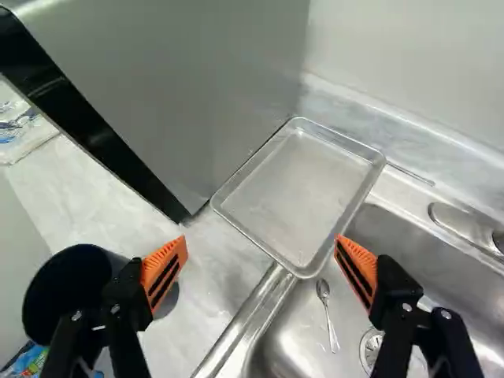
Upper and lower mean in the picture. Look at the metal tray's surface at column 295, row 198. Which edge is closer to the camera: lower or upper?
The lower edge

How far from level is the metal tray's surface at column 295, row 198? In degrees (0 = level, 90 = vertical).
3°

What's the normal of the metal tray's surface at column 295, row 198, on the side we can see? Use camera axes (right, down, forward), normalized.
[-0.08, -0.53, -0.85]

